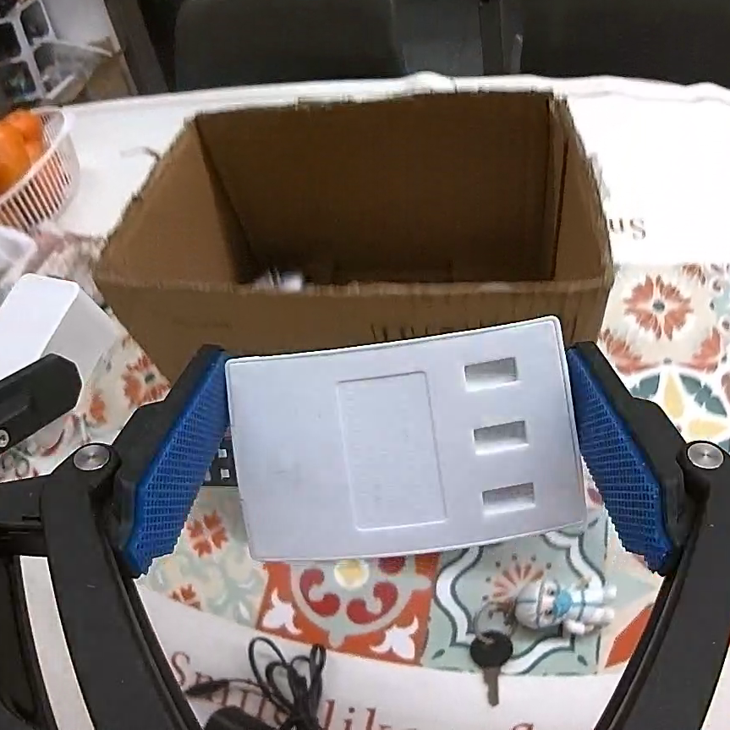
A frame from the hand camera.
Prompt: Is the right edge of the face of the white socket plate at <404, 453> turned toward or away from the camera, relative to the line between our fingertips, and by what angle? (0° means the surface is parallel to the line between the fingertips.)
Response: 4° toward.

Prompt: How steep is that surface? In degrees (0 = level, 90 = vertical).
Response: 30°.

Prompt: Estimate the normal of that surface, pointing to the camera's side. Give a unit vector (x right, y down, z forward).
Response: x=-0.12, y=-0.03, z=-0.99

